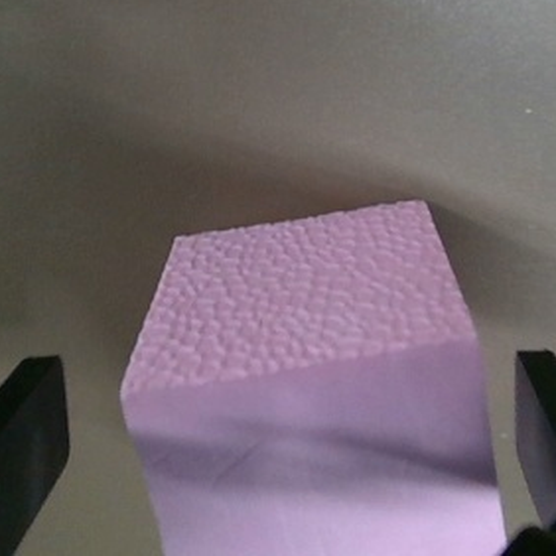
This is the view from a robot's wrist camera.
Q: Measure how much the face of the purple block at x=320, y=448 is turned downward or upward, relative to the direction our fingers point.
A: downward by 7 degrees
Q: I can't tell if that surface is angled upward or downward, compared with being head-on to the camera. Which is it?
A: downward
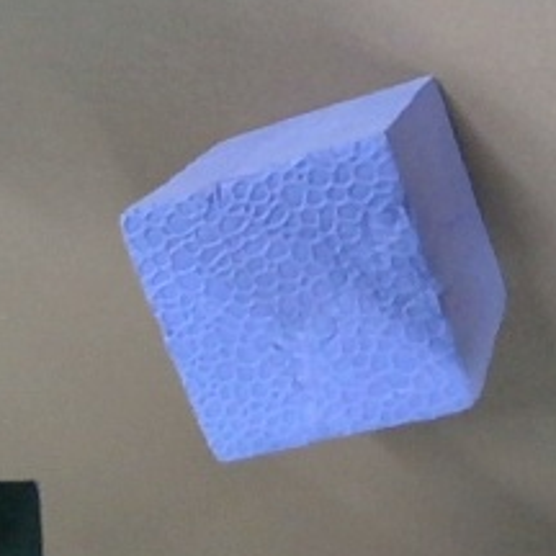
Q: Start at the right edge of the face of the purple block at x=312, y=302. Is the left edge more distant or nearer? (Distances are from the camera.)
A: more distant
